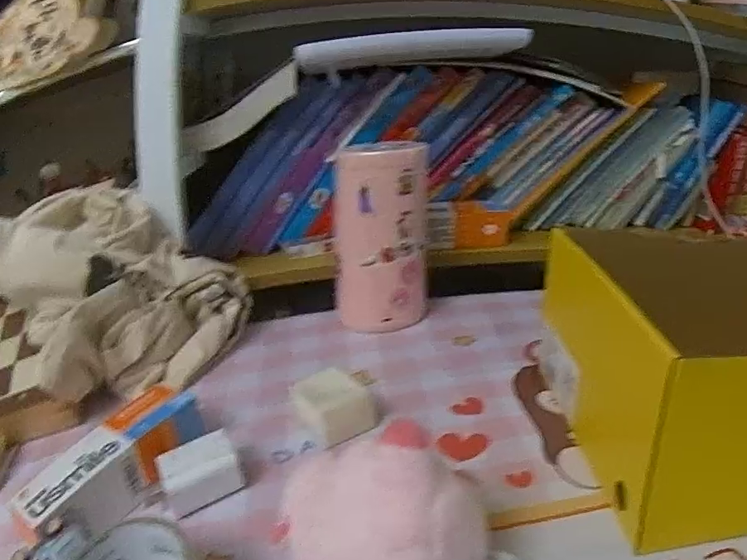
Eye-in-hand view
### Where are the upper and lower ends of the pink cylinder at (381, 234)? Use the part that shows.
(386, 137) and (381, 332)

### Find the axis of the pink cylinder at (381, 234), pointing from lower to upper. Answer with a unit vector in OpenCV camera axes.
[-0.04, -0.95, -0.30]

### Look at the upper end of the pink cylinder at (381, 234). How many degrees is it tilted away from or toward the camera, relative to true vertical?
Away by 2 degrees

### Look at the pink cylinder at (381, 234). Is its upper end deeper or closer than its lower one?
Closer

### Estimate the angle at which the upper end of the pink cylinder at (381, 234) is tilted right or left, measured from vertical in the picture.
Right by 1 degree

